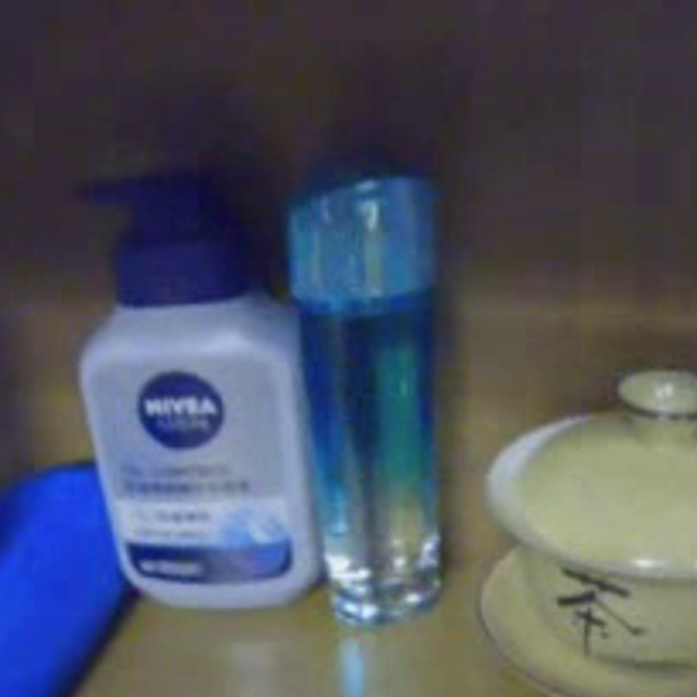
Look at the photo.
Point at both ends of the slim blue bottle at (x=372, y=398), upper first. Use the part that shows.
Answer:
(x=364, y=175) and (x=386, y=622)
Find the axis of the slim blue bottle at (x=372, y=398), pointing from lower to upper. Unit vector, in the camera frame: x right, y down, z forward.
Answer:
[-0.05, -0.90, -0.43]
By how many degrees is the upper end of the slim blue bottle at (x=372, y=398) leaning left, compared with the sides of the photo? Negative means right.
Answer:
3
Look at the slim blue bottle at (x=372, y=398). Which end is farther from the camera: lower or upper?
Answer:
lower
